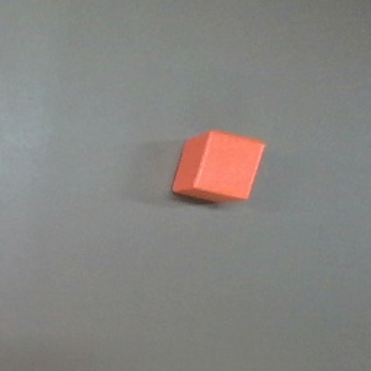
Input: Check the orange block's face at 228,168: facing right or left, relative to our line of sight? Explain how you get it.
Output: Normal (right, down, forward): x=0.34, y=-0.02, z=-0.94
Result: Right
